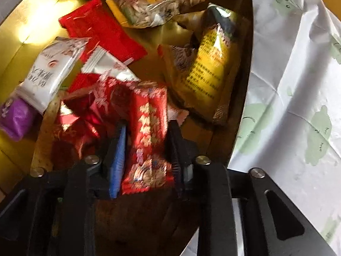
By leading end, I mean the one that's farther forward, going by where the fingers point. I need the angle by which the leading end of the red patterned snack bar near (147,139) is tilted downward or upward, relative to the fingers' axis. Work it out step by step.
Ends: upper (148,82); lower (146,196)
Axis, lower to upper (right, down, forward): x=-0.02, y=-0.99, z=0.15
Fingers: x=-0.13, y=-0.51, z=0.85
Result: 51° up

